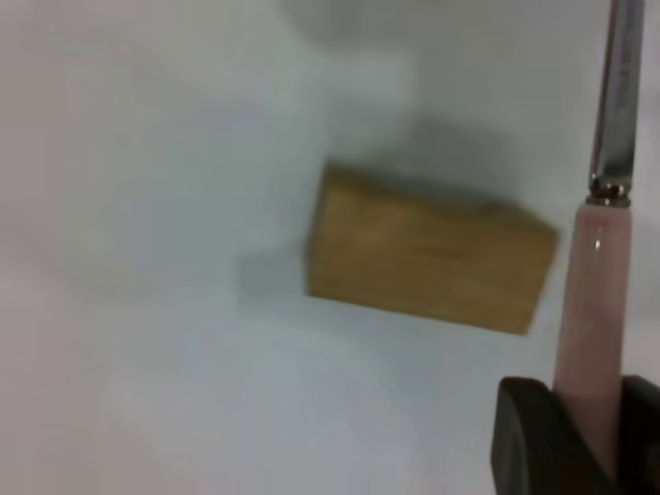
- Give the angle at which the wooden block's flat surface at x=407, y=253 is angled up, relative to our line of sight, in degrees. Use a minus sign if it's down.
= -18
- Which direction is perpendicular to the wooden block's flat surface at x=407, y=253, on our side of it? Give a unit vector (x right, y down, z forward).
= x=-0.05, y=0.31, z=-0.95
